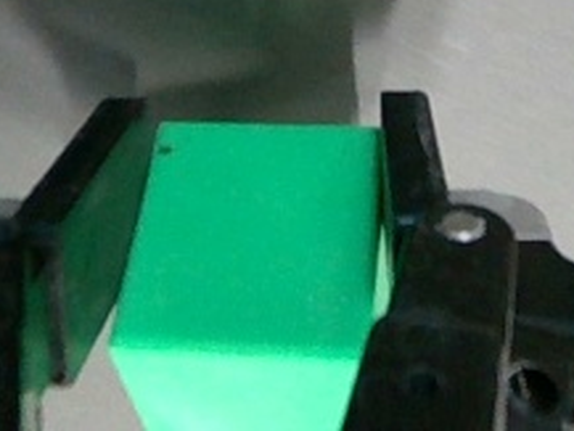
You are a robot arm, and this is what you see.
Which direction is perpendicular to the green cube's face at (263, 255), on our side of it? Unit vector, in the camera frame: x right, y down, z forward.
[0.03, -0.45, -0.89]
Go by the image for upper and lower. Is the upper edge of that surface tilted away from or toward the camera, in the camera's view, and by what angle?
away from the camera by 25°
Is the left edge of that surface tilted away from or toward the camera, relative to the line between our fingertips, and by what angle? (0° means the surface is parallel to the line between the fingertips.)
toward the camera by 4°
